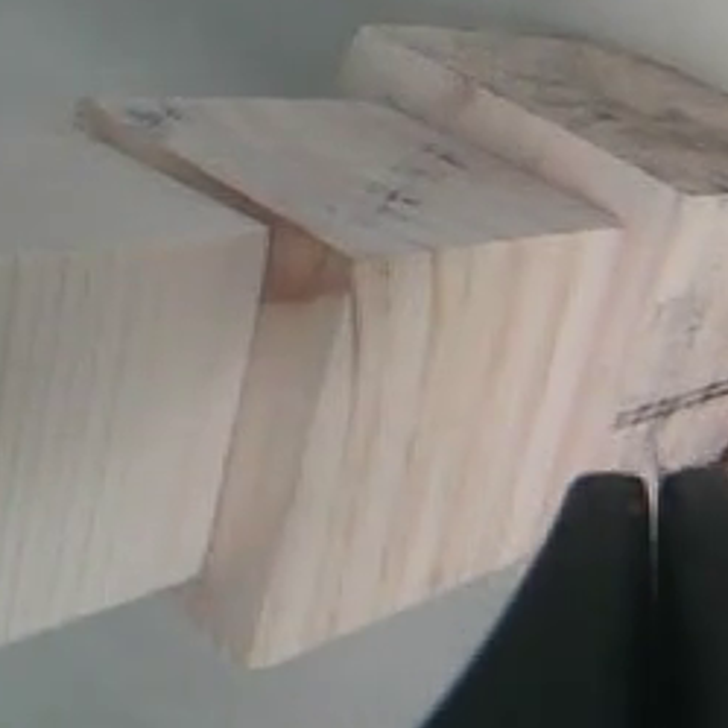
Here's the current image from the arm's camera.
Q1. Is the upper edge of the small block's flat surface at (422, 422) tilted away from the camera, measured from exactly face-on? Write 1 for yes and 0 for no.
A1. 0

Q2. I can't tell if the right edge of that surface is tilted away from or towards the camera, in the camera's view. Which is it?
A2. Away from the camera.

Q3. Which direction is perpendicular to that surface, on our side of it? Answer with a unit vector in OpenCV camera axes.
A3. [0.67, 0.44, -0.60]

